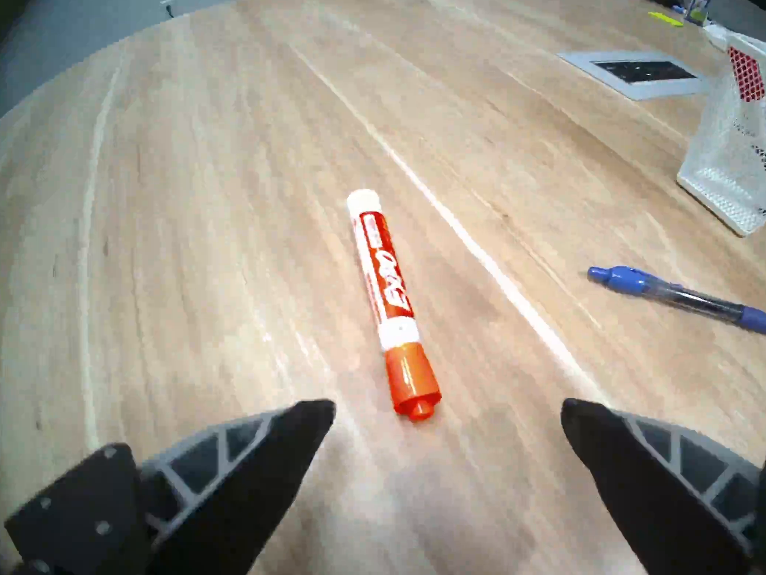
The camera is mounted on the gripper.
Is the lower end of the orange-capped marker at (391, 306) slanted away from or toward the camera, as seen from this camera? toward the camera
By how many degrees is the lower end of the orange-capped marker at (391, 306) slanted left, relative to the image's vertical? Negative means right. -16
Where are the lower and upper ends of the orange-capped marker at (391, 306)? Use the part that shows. (423, 419) and (358, 189)
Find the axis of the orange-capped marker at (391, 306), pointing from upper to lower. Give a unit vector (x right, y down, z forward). [0.21, 0.78, -0.59]
